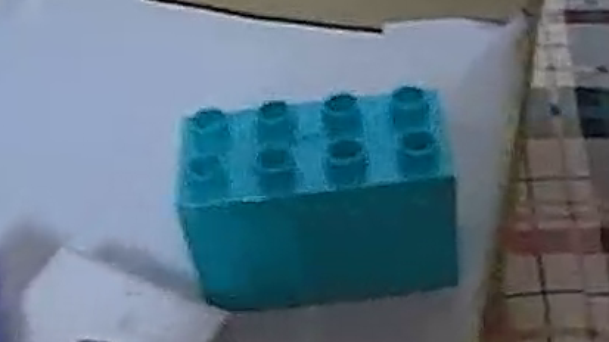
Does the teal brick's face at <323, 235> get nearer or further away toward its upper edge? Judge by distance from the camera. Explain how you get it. Normal (right, down, forward): x=0.03, y=0.64, z=-0.77
Result: nearer
